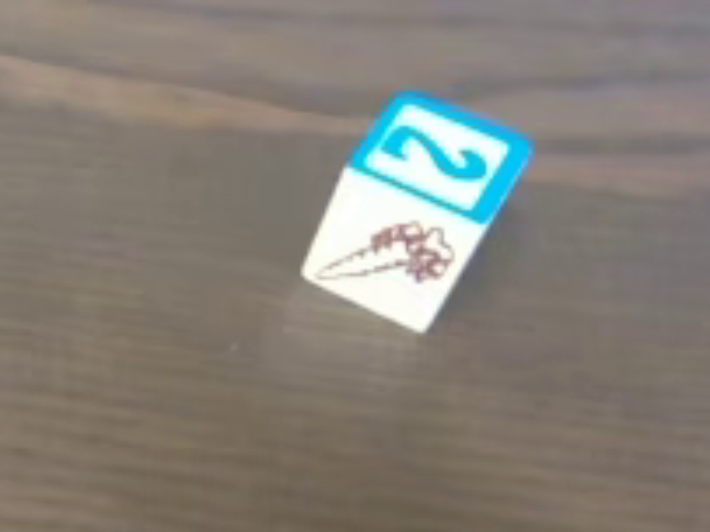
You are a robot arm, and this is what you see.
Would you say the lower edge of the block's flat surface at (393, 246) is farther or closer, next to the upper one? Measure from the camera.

farther

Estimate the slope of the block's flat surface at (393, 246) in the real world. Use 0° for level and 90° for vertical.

87°

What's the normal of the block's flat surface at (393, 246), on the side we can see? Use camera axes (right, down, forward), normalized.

x=-0.34, y=0.53, z=-0.78

